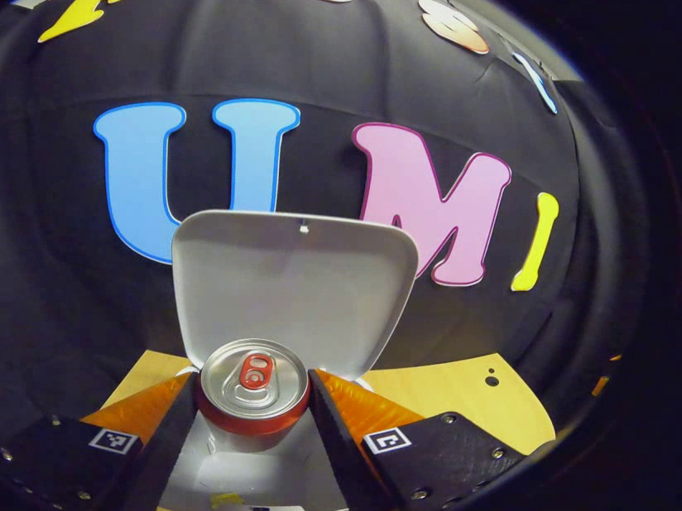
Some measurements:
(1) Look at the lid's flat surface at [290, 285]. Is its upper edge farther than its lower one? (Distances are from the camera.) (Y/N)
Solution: N
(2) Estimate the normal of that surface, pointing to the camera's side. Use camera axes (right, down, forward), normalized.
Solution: x=0.22, y=0.43, z=-0.87
